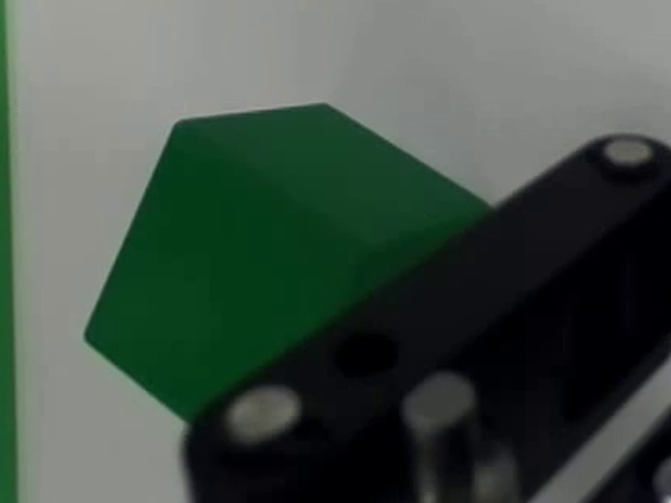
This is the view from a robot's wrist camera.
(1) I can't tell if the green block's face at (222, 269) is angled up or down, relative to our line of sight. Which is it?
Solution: Down.
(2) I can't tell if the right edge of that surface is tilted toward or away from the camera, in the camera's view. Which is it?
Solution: Toward.
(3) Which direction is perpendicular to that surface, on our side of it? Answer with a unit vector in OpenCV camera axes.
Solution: [-0.56, 0.16, -0.81]
